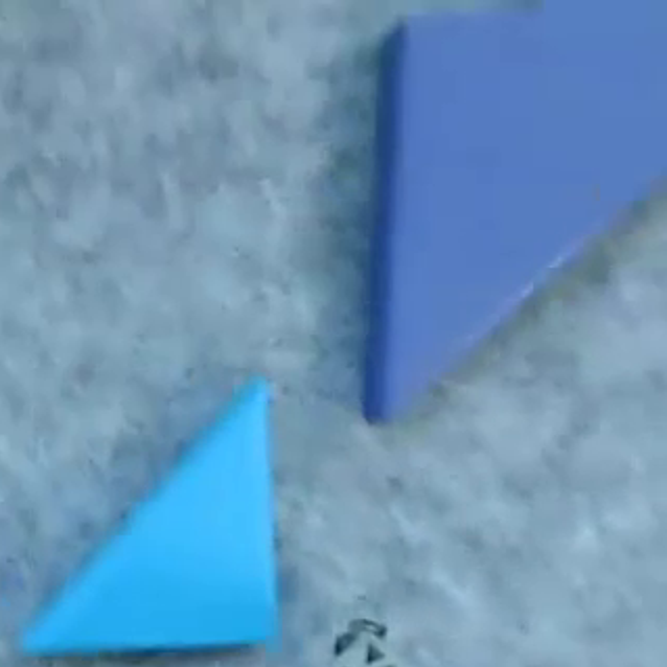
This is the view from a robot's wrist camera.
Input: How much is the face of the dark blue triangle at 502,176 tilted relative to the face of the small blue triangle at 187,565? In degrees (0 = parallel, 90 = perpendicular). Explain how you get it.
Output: Normal (right, down, forward): (0.14, 0.03, -0.99)
Other normal: (0.08, -0.01, -1.00)
Result: 4 degrees
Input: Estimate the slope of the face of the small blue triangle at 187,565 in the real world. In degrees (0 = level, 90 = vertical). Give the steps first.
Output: Normal (right, down, forward): (0.08, -0.01, -1.00)
Up: (0.15, 0.08, -0.99)
Result: 7 degrees
